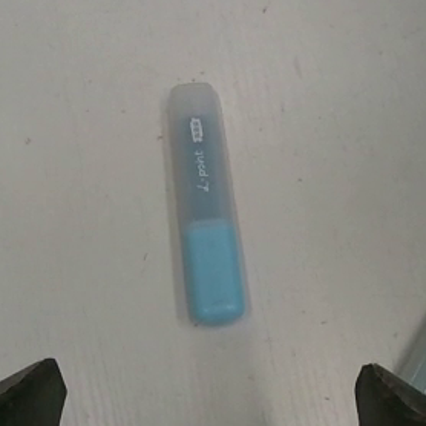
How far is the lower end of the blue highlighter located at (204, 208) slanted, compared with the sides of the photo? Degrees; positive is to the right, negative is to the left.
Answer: 8
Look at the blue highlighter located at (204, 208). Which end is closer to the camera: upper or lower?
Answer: Lower.
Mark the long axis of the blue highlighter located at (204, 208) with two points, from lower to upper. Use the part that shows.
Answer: (219, 325) and (187, 84)
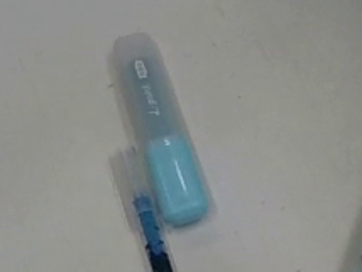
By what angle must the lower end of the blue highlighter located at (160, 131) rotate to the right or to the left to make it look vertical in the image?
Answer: Turn it 18 degrees left.
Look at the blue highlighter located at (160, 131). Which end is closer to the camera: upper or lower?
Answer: Lower.
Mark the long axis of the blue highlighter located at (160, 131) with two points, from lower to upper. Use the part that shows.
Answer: (190, 223) and (129, 34)
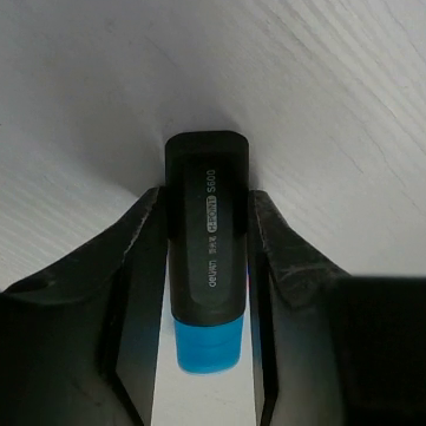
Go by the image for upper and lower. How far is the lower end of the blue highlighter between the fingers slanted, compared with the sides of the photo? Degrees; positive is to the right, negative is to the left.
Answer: -2
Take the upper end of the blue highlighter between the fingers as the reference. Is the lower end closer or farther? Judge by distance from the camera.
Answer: Farther.
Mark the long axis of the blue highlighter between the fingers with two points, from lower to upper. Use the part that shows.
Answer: (203, 373) and (212, 130)
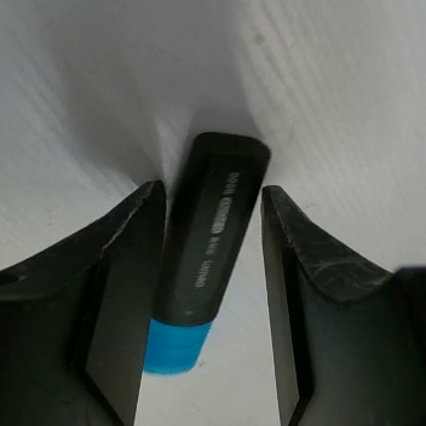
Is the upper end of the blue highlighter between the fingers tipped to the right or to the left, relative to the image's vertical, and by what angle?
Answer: 14 degrees right.
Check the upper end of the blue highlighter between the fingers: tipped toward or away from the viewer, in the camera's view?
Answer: Toward.
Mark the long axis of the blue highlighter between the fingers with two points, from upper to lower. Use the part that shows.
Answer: (231, 132) and (169, 378)
